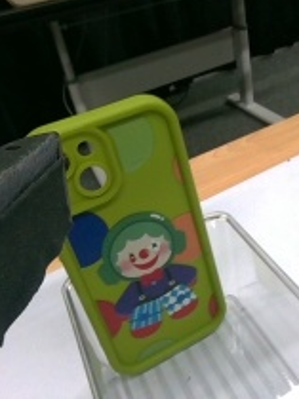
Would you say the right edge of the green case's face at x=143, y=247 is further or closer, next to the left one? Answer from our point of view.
further
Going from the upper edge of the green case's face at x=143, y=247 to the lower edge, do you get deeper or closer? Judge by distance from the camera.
deeper
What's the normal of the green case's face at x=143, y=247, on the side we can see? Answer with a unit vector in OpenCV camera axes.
[0.31, 0.36, -0.88]
